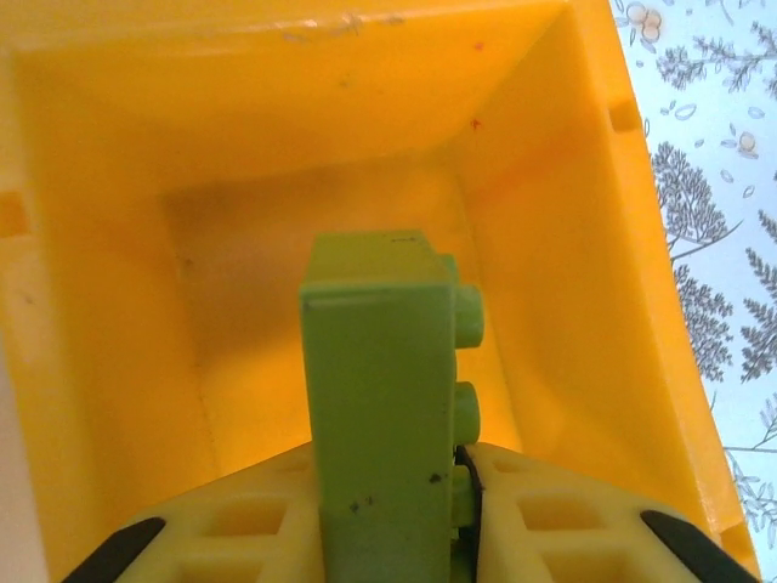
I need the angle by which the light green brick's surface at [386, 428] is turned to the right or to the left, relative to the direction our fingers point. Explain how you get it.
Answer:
Normal (right, down, forward): x=0.11, y=0.29, z=-0.95
Fingers: x=0.01, y=-0.43, z=0.90
Result: to the right by 7 degrees
